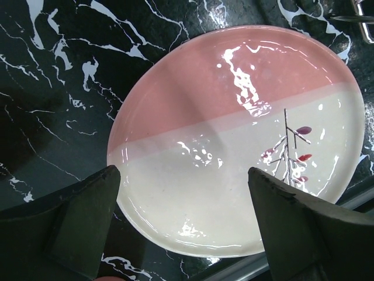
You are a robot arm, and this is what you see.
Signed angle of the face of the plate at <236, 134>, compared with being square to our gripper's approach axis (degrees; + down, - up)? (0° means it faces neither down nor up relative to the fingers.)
-26
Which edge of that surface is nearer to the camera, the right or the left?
left
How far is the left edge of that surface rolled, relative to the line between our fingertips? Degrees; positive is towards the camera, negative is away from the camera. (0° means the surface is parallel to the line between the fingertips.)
6
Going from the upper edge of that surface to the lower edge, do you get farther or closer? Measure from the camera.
farther
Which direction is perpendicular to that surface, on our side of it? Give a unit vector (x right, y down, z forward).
(0.10, 0.39, -0.91)
